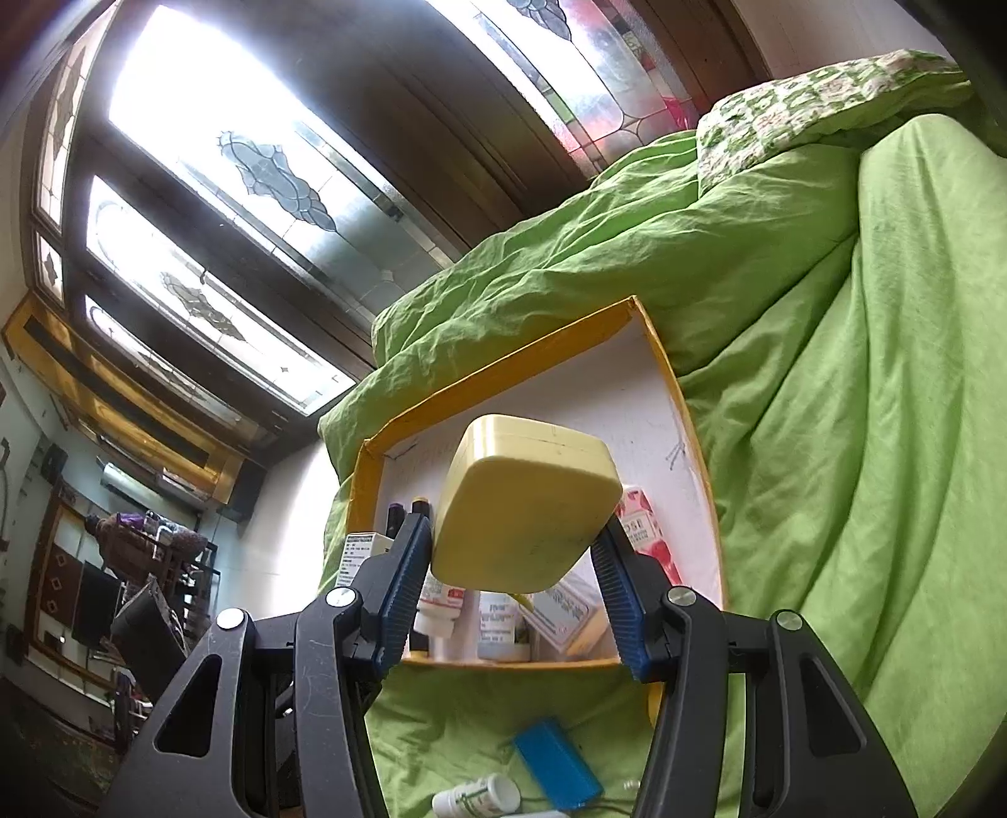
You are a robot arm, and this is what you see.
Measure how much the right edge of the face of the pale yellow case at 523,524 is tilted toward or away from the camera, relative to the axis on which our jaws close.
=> Away from the camera by 2 deg.
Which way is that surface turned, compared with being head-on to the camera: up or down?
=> Down.
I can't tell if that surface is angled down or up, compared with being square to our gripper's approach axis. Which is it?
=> Down.
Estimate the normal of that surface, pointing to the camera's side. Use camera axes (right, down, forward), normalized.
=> [0.03, 0.55, -0.83]
